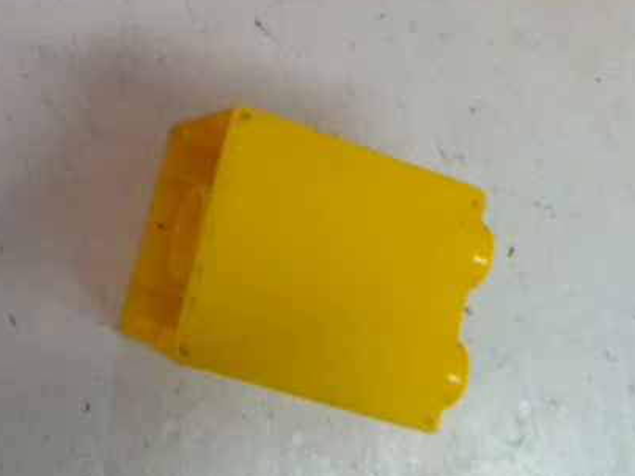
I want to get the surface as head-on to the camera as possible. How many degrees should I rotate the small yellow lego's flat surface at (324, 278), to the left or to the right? Turn it 23 deg to the left
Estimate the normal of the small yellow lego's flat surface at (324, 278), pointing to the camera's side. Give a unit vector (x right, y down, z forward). x=0.38, y=0.03, z=-0.92
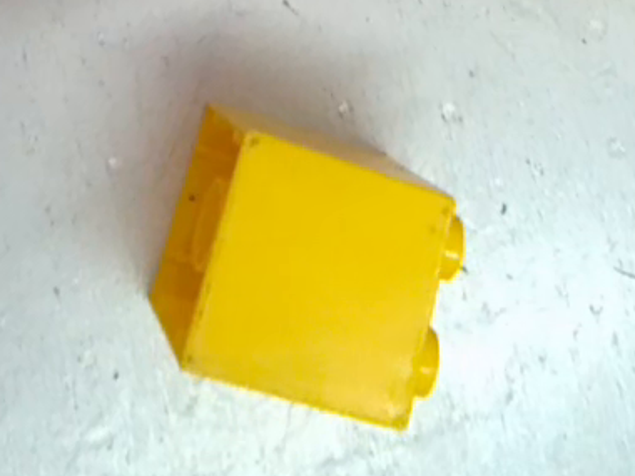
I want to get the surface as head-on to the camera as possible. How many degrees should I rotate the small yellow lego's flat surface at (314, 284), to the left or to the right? Turn it 17 deg to the left
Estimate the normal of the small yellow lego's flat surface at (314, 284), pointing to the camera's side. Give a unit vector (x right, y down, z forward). x=0.29, y=0.24, z=-0.93
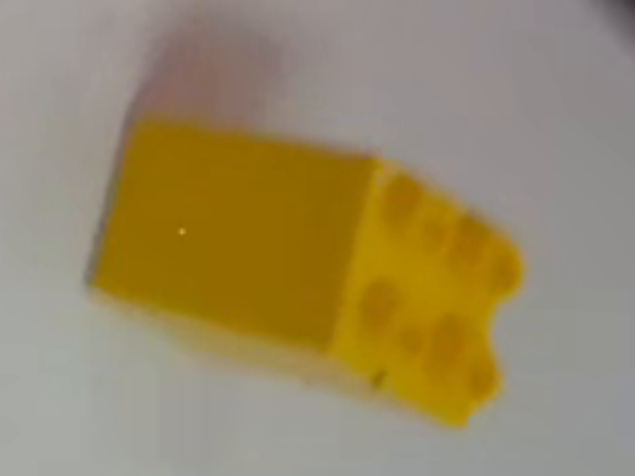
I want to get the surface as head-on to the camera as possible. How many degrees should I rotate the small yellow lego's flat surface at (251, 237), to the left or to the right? Turn it 33 deg to the right
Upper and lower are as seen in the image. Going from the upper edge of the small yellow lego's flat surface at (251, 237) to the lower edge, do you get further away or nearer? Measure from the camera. Nearer
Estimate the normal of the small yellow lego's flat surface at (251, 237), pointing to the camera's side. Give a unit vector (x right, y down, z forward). x=-0.51, y=-0.32, z=-0.80
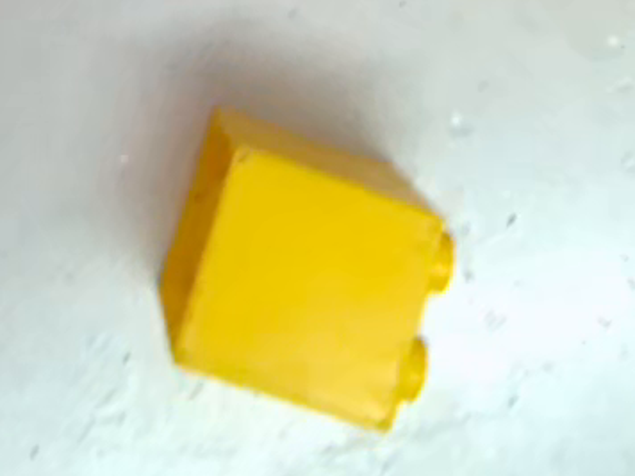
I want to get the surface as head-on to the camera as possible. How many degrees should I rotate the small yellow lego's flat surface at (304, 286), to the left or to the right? Turn it 12 deg to the left
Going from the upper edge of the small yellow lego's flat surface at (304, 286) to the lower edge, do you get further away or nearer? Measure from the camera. Further away
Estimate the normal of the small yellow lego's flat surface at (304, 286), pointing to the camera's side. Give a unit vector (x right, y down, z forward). x=0.20, y=0.28, z=-0.94
